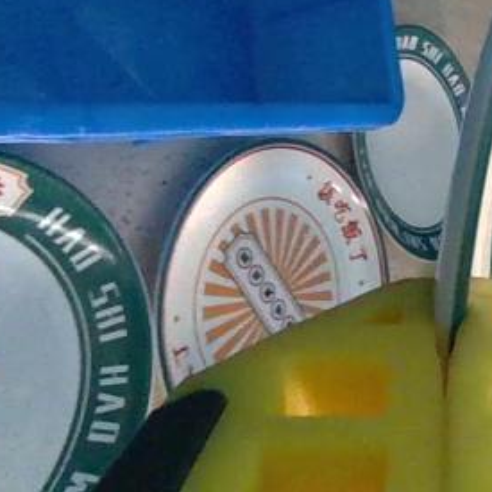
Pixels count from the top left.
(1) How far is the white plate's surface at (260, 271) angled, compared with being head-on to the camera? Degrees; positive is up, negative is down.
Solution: 1
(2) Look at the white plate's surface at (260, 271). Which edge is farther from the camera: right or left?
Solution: Right
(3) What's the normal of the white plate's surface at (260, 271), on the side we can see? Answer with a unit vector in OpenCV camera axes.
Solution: [0.68, -0.04, -0.73]
